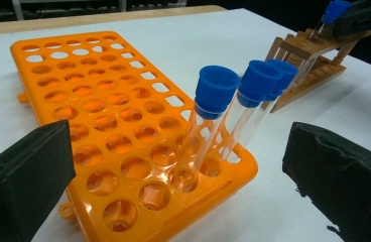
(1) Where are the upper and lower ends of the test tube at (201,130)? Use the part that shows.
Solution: (223,67) and (180,191)
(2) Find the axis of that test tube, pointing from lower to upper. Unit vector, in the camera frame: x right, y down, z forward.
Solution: (0.16, -0.66, -0.74)
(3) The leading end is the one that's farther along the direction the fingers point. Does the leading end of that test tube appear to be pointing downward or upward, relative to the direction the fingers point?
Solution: downward
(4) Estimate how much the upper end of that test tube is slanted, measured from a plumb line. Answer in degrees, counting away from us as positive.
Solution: -6
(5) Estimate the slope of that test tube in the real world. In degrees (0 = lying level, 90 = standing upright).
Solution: 83 degrees
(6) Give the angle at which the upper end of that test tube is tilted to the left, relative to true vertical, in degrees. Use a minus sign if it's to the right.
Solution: 2
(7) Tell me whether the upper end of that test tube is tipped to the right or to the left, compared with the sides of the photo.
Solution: to the right
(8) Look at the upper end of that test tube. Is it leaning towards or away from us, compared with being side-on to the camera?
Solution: towards us
